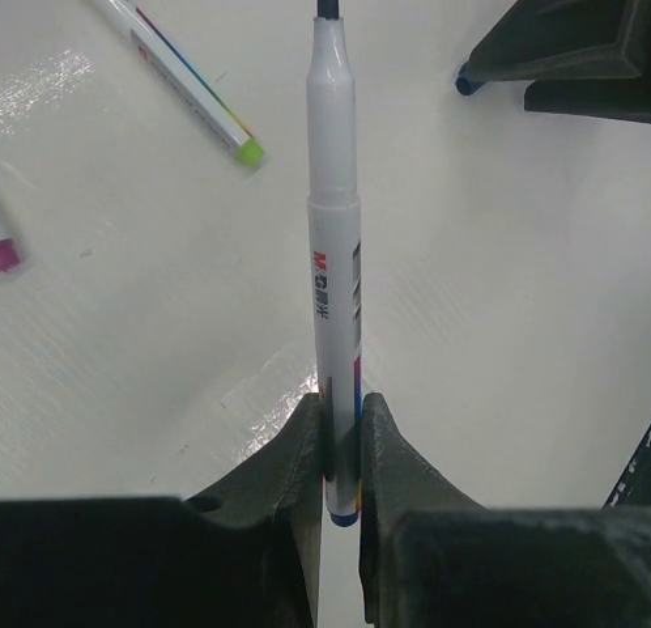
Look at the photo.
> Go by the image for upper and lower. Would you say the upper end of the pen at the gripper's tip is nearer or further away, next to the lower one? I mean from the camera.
nearer
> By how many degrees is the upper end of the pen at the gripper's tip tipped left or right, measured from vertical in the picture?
left by 1 degree
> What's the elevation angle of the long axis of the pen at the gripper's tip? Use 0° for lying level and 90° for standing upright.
28 degrees
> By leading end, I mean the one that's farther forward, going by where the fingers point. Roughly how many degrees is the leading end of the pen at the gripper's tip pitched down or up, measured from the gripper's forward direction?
up by 74 degrees
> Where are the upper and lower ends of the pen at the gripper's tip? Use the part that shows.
(330, 0) and (342, 525)
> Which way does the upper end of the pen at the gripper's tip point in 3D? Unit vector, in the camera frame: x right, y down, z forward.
x=-0.03, y=-0.85, z=-0.52
